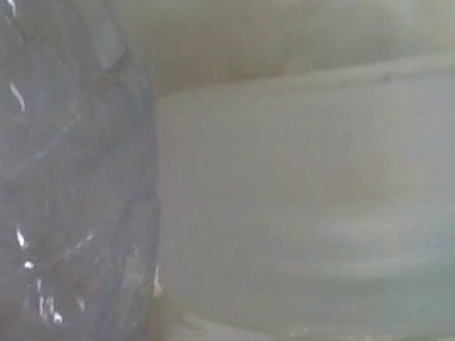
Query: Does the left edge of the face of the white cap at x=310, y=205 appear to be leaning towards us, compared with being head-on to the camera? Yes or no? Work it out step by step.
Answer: Normal (right, down, forward): (0.36, 0.11, -0.92)
Result: yes
